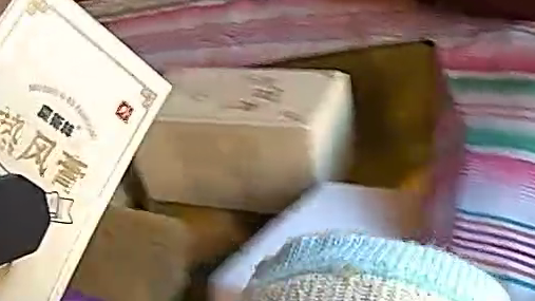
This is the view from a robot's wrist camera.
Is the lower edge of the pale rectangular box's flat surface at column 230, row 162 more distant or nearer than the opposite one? More distant
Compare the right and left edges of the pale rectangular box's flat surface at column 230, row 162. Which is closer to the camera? The right edge
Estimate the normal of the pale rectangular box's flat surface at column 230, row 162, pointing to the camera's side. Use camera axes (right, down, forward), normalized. [-0.38, 0.51, -0.77]
